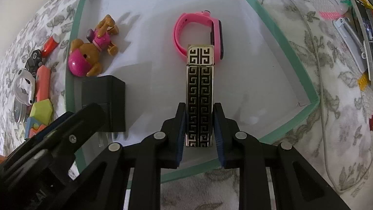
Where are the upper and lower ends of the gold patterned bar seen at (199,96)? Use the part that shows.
(200,44) and (197,146)
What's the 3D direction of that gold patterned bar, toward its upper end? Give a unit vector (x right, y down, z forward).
x=0.02, y=-0.98, z=-0.18
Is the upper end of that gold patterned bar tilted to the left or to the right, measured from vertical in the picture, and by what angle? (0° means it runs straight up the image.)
Right by 2 degrees.
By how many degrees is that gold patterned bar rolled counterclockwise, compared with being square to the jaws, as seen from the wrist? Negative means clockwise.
-2
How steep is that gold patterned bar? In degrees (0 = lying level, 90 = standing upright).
20 degrees.
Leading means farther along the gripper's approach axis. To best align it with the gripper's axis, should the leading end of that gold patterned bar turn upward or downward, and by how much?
Turn it down by 71 degrees.
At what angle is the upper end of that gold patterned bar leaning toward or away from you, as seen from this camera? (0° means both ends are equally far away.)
Toward by 8 degrees.
